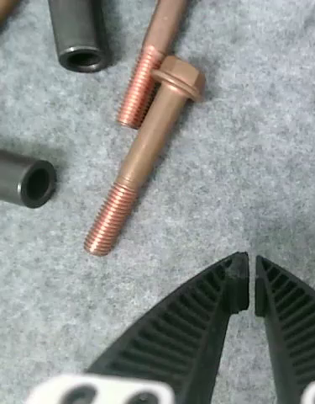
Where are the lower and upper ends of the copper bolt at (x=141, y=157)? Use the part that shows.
(x=94, y=254) and (x=186, y=62)
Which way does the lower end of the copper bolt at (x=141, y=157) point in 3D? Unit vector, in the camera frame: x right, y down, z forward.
x=-0.41, y=0.90, z=0.15
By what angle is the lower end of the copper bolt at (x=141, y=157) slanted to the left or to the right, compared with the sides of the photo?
Left by 25°.
